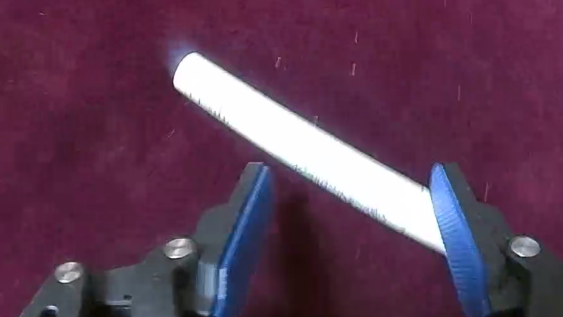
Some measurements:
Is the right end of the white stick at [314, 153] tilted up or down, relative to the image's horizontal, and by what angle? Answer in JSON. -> {"direction": "down", "degrees": 32}
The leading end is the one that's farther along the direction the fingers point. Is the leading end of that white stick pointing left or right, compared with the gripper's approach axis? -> Left.
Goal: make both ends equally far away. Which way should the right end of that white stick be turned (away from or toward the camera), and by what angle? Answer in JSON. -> {"turn": "away", "degrees": 13}
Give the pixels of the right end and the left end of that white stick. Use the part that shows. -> [454, 235] and [180, 62]
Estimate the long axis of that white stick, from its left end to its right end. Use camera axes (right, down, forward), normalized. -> [0.81, 0.53, -0.25]
